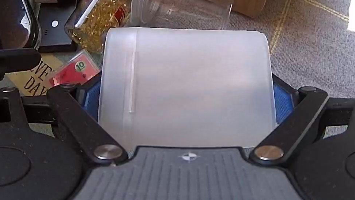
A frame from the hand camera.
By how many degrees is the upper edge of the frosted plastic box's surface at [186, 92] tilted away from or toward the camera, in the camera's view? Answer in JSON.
{"direction": "away", "degrees": 9}
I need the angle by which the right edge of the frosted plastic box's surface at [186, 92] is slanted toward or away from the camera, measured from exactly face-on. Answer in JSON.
{"direction": "away", "degrees": 6}
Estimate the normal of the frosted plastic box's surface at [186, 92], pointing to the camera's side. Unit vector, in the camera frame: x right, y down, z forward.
(0.07, -0.13, -0.99)
